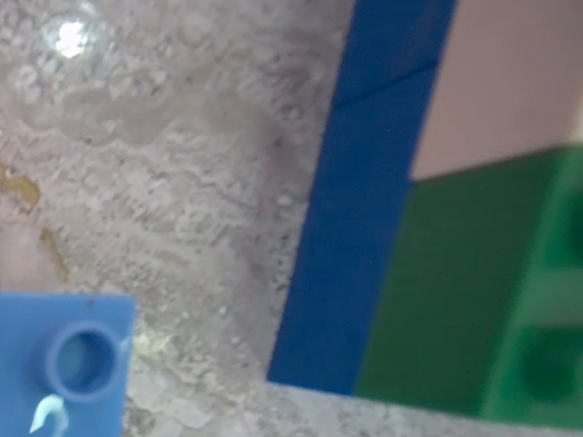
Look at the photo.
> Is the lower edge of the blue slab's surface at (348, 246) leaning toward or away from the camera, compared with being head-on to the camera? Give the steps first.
Normal (right, down, forward): [-0.80, -0.18, -0.57]
Result: toward
